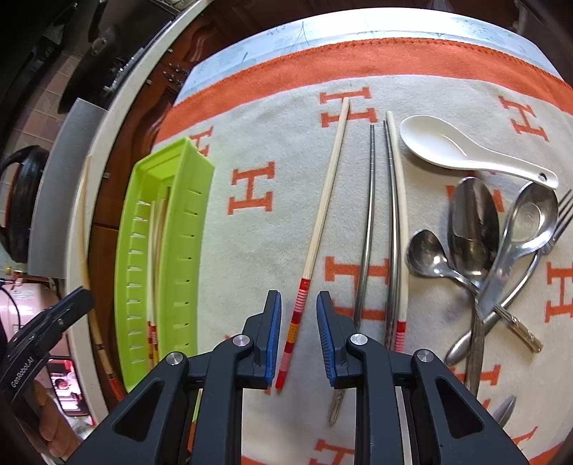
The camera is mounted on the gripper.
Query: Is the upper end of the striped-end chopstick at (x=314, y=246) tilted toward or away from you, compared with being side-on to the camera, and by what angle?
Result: Away from me by 5°
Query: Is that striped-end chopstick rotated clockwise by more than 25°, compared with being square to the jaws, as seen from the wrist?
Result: Nope
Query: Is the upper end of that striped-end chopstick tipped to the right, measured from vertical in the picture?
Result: Yep
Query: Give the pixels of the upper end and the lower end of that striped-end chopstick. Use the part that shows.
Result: (x=346, y=99) and (x=277, y=391)
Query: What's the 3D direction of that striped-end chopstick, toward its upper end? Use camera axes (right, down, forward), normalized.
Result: [0.24, -0.97, 0.08]
